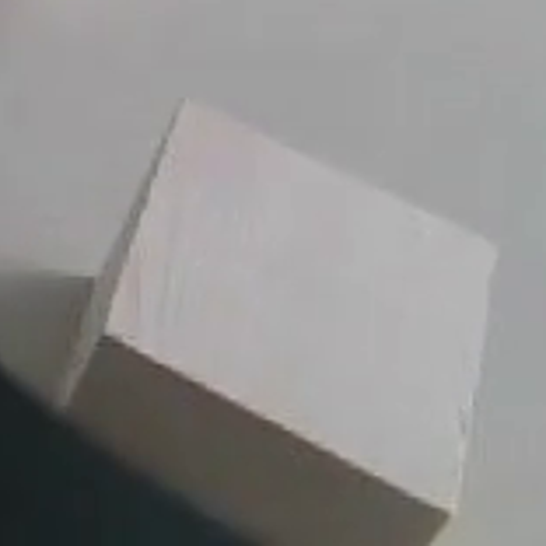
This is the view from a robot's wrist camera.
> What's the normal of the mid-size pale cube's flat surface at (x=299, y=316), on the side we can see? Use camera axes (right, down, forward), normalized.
x=0.38, y=-0.57, z=-0.73
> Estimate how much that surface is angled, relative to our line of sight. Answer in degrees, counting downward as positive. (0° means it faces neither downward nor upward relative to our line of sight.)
-37
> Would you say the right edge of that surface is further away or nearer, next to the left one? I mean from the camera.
further away
